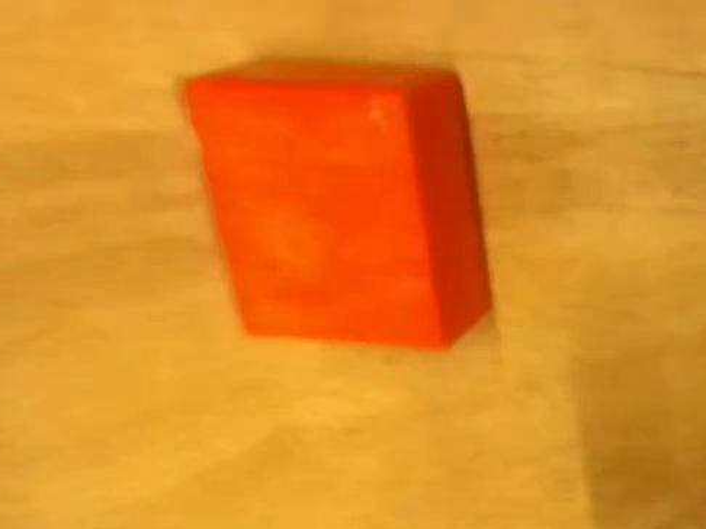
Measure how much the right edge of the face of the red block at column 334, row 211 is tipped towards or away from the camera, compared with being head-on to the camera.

27 deg towards the camera

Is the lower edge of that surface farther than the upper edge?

yes

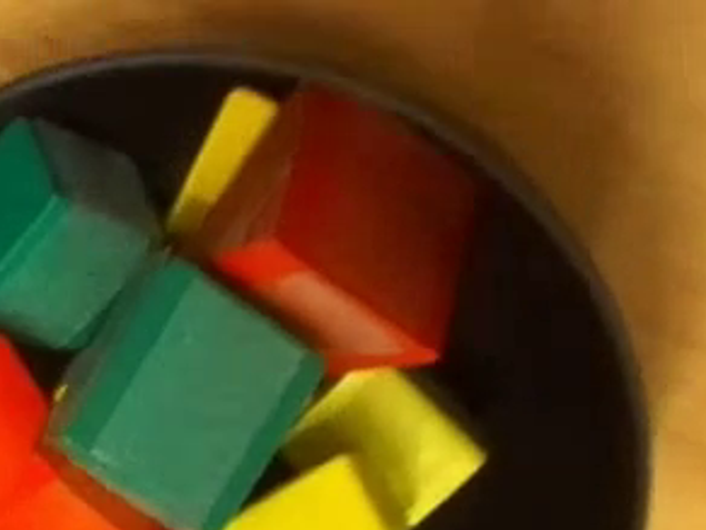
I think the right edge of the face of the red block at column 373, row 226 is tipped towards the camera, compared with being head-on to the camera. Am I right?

no

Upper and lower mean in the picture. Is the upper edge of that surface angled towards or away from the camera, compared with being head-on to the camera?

away from the camera

